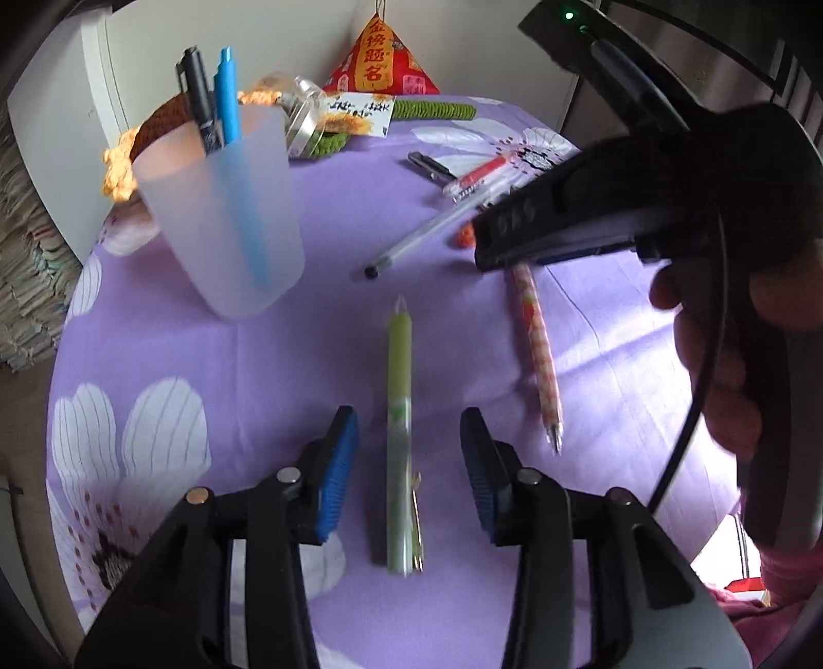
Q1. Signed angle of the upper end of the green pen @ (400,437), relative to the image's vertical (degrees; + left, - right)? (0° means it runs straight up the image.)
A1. 1

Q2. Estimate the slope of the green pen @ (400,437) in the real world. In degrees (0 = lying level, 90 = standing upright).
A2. 0 degrees

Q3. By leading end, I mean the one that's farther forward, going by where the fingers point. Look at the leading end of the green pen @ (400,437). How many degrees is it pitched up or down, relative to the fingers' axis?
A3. up by 44 degrees

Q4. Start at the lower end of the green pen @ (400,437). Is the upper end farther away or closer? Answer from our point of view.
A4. farther away

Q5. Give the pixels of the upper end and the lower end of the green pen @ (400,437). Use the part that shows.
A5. (399,296) and (402,575)

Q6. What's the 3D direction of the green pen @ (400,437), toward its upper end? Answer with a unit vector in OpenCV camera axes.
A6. [-0.02, -0.86, 0.51]

